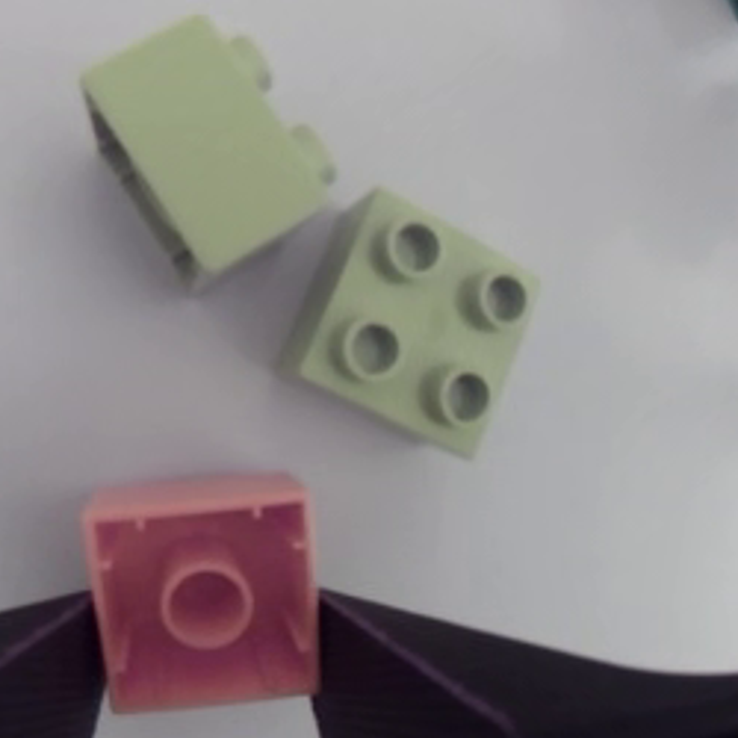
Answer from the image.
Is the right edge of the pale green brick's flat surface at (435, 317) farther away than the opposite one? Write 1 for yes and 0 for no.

1

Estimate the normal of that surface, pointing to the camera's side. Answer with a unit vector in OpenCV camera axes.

[0.31, 0.01, -0.95]

